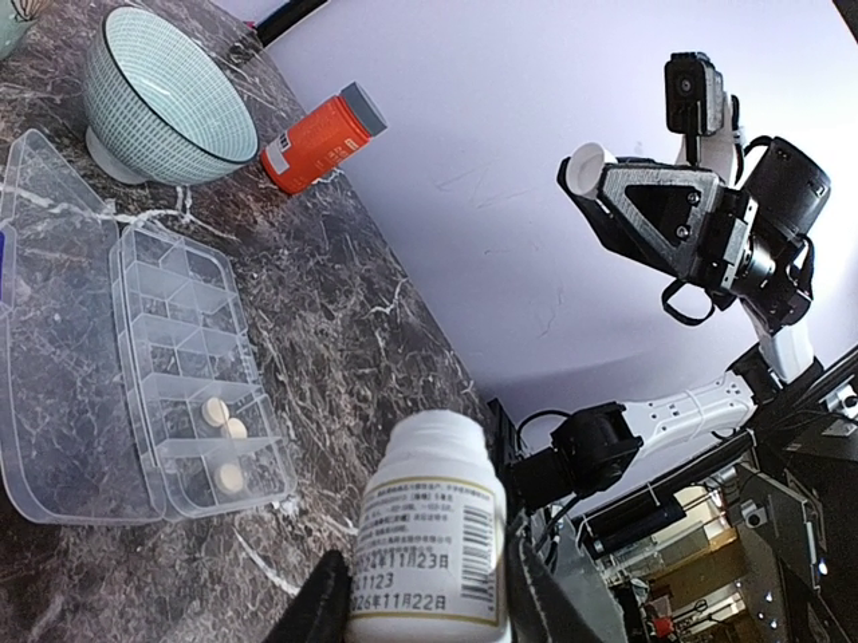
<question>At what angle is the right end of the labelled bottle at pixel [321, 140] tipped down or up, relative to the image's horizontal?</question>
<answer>36° up.</answer>
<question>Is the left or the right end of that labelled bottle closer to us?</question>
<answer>The right end.</answer>
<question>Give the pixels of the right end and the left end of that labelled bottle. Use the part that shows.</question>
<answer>[373, 104] and [271, 178]</answer>
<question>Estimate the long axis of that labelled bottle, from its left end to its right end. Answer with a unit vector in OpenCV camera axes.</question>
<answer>[0.84, -0.50, -0.21]</answer>
